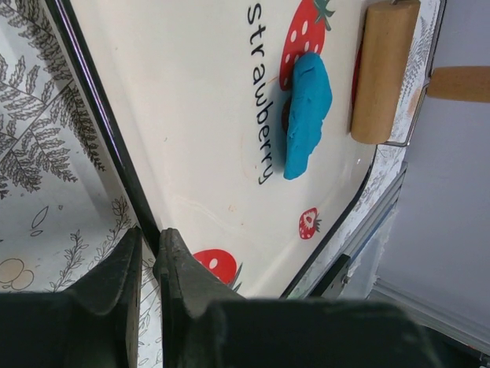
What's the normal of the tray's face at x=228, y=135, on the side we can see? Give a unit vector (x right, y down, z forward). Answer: [0.81, 0.31, -0.50]
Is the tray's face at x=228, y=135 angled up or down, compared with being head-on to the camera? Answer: down
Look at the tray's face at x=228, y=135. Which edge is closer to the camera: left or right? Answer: the left edge
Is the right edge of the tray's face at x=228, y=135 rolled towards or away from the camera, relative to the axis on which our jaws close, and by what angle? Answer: away from the camera by 41 degrees
